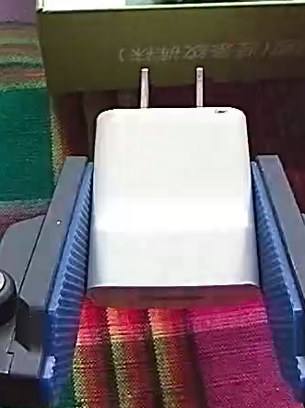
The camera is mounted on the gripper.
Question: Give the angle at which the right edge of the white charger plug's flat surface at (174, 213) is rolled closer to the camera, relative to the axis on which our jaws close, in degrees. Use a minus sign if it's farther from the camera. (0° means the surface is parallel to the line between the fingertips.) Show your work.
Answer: Normal (right, down, forward): [-0.04, -0.35, -0.93]
Line between the fingertips: [1.00, 0.01, -0.01]
Result: 2

